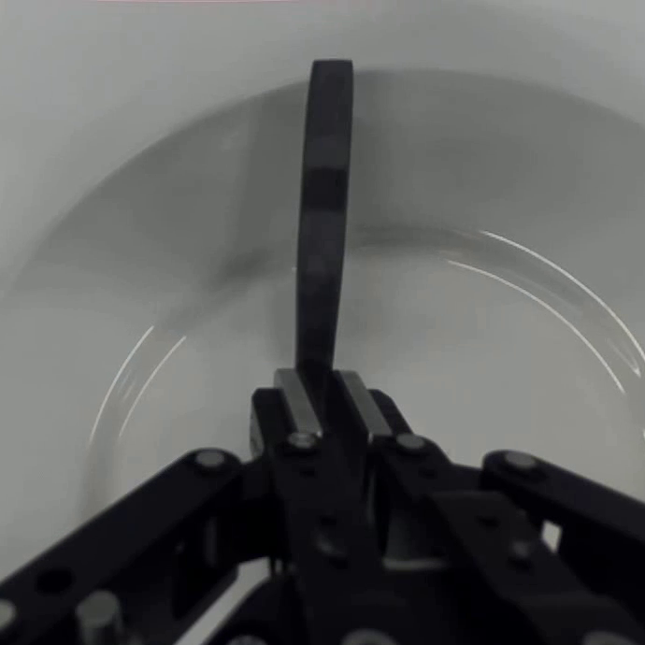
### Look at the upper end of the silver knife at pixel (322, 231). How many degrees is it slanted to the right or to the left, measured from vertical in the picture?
To the right by 4 degrees.

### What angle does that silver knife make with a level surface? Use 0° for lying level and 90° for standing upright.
10 degrees.

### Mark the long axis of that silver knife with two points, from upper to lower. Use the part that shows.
(334, 60) and (311, 388)

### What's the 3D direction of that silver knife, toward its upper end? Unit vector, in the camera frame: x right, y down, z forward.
[0.07, -0.97, -0.22]

